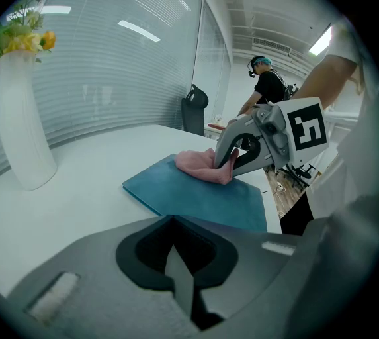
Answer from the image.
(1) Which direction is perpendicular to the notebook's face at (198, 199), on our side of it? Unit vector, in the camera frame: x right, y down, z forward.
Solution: x=0.22, y=-0.81, z=-0.55
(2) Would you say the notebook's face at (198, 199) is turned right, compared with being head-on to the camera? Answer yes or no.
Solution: Yes
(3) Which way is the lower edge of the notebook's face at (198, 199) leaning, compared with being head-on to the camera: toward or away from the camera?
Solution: Toward
